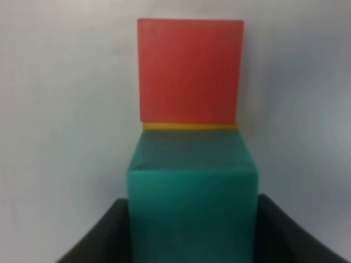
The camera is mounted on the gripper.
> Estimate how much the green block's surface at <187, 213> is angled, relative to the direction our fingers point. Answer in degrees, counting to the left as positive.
0
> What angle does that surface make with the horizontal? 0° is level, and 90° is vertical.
1 deg
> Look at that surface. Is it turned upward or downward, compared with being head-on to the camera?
down
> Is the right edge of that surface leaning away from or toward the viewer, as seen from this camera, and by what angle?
away by 4 deg
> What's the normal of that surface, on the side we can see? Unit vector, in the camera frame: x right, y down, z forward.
x=0.03, y=0.28, z=-0.96
